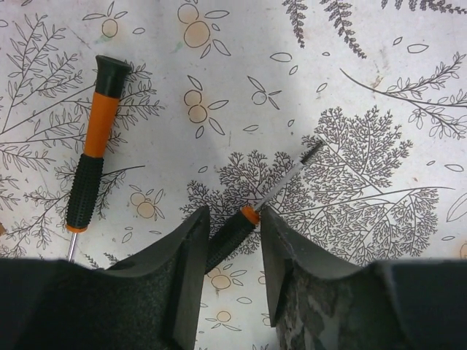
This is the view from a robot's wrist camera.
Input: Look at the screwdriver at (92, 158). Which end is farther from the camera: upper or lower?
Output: lower
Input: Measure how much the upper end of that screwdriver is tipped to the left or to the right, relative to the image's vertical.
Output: right by 13°
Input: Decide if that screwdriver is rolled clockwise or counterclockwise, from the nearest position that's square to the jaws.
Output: CW
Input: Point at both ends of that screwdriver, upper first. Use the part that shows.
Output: (115, 59) and (68, 260)
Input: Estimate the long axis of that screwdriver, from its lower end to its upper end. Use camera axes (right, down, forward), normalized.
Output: (0.35, -0.90, -0.27)
